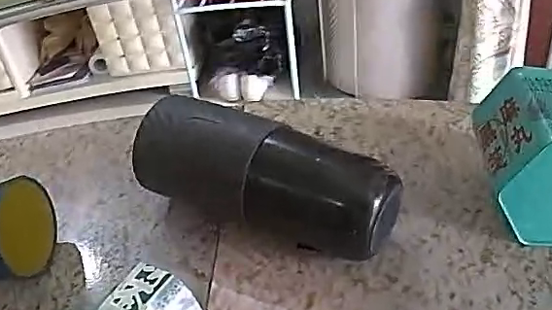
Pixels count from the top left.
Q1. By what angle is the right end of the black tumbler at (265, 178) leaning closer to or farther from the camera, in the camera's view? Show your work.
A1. Ends: right (391, 230); left (136, 135)
Axis, left to right (right, down, forward): (0.87, 0.33, -0.36)
Result: Closer to the camera by 22 degrees

